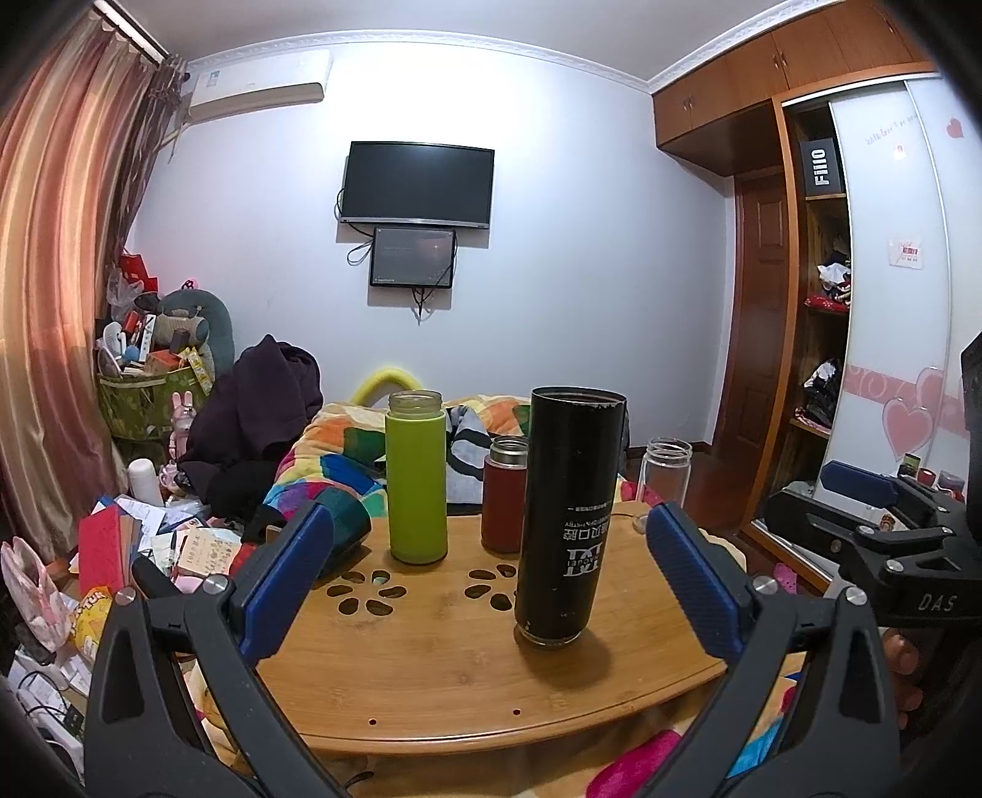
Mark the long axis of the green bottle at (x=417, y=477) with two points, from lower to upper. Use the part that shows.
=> (x=422, y=564) and (x=416, y=390)
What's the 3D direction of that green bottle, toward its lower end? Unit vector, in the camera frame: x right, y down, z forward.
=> (-0.03, 0.99, 0.16)
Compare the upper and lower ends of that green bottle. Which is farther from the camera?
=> The lower end.
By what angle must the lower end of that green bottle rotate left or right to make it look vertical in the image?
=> Turn it left by 2 degrees.
